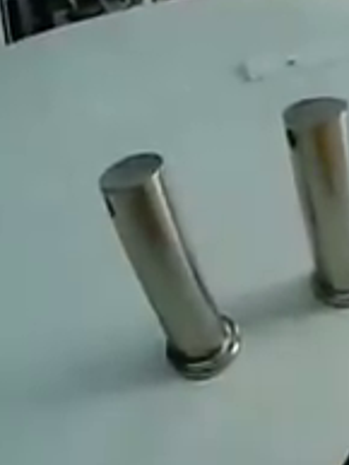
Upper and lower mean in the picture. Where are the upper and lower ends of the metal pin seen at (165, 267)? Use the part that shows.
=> (124, 158) and (217, 372)
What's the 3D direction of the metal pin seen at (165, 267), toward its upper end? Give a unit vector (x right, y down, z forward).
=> x=-0.32, y=-0.81, z=-0.49
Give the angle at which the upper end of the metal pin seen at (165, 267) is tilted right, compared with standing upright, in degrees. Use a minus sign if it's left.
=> -1
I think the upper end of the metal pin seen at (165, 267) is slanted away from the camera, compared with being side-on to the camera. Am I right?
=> No.
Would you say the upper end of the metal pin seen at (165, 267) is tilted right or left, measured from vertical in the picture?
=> Left.
